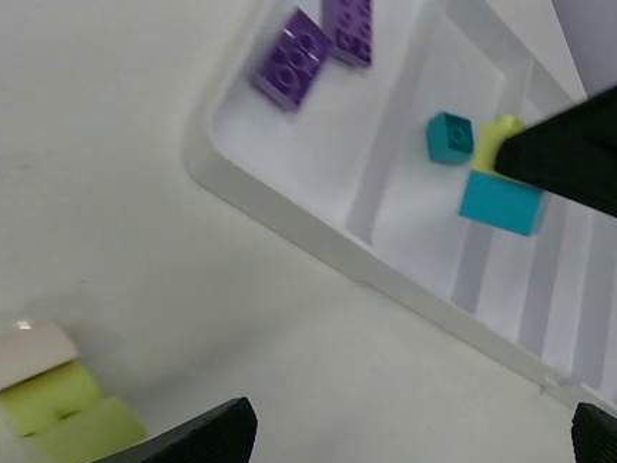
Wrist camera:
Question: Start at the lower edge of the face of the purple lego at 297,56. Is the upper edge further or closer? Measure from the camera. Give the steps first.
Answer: Normal (right, down, forward): (0.46, -0.27, -0.85)
Result: further

